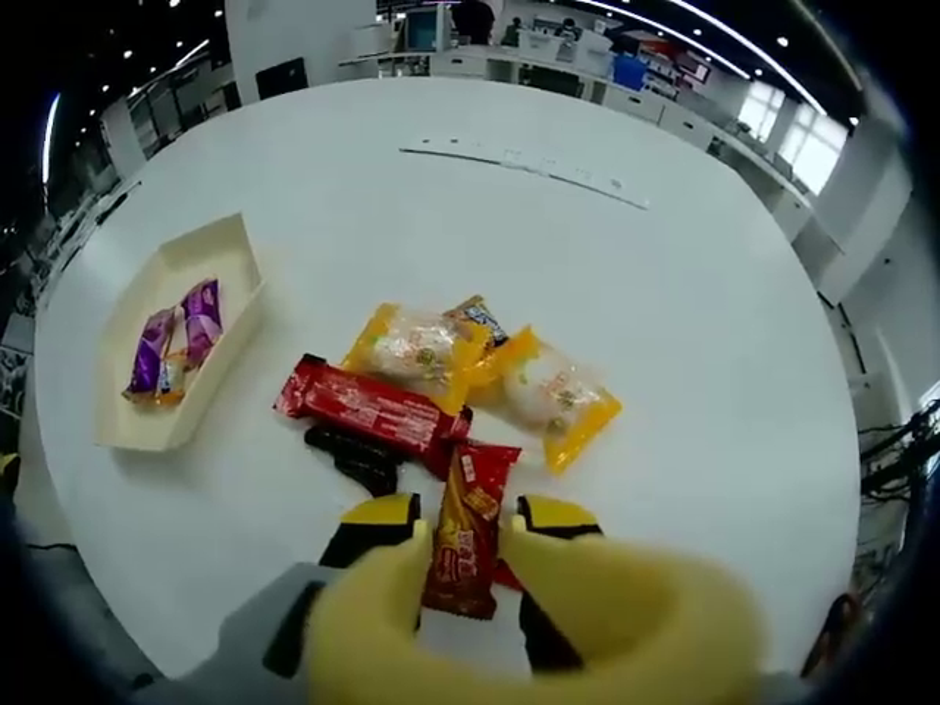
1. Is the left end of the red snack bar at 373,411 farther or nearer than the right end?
Farther
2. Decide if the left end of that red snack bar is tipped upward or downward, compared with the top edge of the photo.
Up
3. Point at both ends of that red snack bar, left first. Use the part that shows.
284,372 and 464,445
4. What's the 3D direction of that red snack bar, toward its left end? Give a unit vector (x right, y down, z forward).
(-0.95, -0.31, 0.10)
